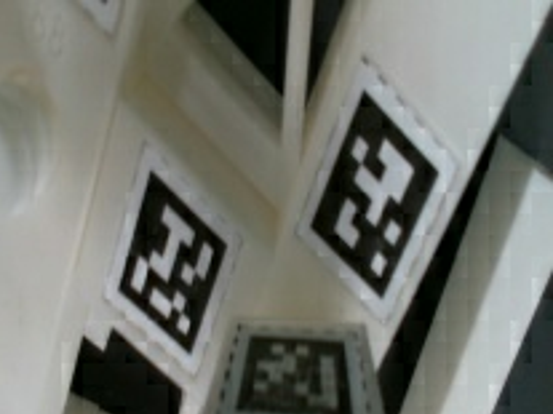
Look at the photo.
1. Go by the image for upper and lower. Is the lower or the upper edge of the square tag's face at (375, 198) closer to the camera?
upper
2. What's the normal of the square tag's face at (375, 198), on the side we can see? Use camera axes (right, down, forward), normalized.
(-0.03, 0.26, -0.97)
